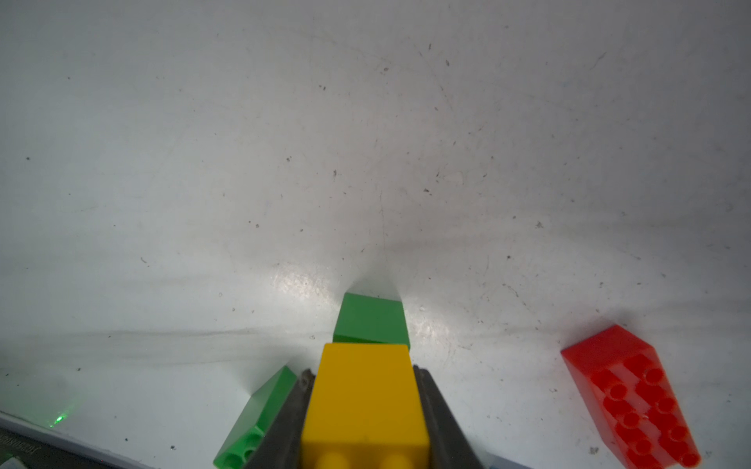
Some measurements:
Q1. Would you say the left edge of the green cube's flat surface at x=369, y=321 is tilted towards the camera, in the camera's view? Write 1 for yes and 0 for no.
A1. 1

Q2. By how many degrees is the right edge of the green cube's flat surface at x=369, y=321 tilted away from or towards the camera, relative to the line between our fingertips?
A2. 7° away from the camera

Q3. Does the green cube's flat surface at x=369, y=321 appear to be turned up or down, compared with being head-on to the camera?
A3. up

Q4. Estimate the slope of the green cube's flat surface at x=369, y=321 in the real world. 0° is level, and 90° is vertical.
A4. 84°

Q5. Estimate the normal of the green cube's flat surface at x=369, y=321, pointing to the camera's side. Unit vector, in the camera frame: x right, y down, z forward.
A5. x=0.15, y=-0.94, z=-0.30

